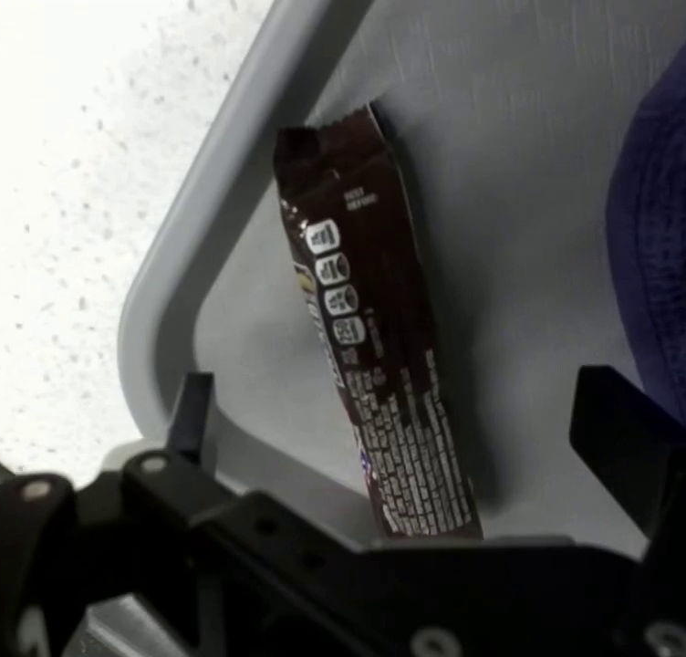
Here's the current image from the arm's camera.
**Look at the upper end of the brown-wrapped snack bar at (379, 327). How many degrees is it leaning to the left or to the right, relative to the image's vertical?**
Left by 14 degrees

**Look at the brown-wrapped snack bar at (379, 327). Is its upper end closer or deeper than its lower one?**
Closer

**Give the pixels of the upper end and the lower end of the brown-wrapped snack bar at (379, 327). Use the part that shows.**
(327, 114) and (431, 547)

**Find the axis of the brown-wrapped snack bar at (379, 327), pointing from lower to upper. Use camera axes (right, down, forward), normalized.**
[-0.23, -0.90, -0.36]

